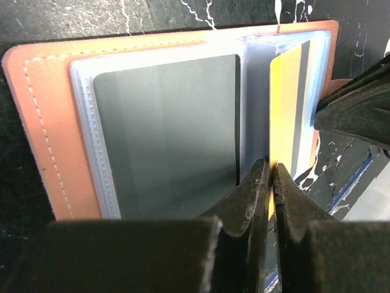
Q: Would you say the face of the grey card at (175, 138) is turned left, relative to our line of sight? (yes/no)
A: No
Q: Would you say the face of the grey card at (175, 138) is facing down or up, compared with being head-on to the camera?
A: Down
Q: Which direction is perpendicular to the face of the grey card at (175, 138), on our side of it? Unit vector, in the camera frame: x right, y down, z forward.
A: [0.60, 0.40, -0.70]
